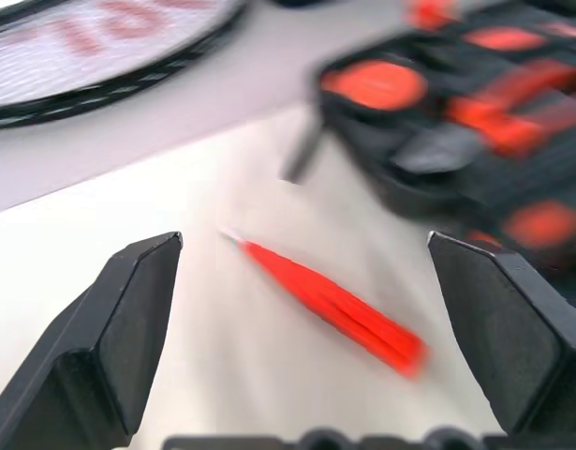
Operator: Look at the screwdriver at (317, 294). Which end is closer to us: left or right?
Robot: Right.
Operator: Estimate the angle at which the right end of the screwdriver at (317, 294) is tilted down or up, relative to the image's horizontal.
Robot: Down by 34 deg.
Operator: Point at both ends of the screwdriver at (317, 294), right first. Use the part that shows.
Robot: (422, 364) and (222, 230)
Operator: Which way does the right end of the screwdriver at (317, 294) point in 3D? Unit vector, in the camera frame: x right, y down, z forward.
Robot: [0.75, 0.44, -0.50]
